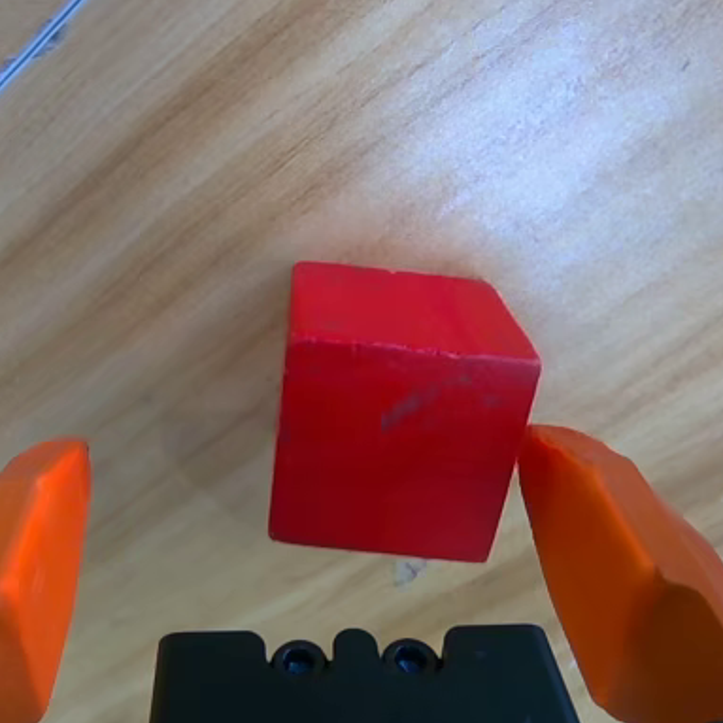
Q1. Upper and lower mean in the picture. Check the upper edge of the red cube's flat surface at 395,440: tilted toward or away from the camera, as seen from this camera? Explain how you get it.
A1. Normal (right, down, forward): (0.05, 0.40, -0.92)
Result: Toward the camera.

